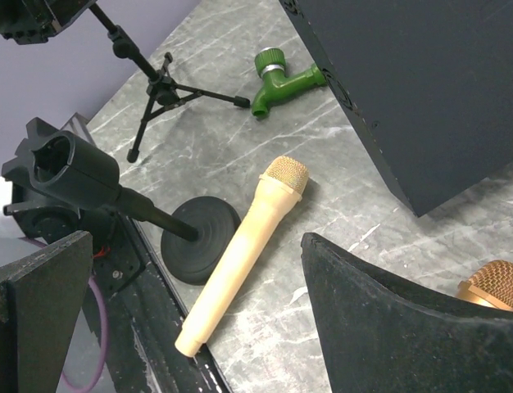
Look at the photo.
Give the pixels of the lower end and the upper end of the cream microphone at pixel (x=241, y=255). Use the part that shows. (x=183, y=354) and (x=296, y=161)
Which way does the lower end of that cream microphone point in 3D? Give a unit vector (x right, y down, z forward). x=-0.50, y=0.87, z=-0.02
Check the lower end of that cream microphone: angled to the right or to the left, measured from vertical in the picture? left
